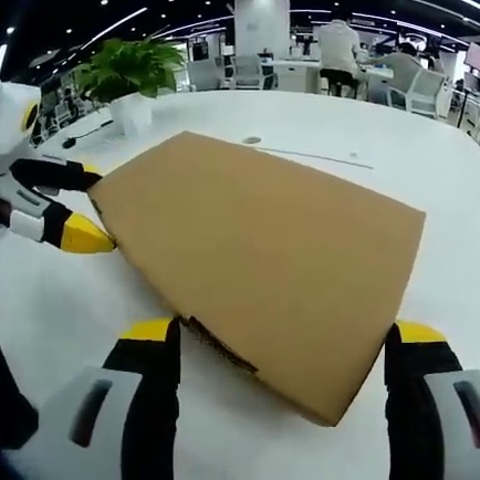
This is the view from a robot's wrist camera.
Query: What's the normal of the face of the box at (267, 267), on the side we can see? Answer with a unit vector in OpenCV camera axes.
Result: (-0.15, -0.65, -0.75)
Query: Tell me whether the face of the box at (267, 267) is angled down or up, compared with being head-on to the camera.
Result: Up
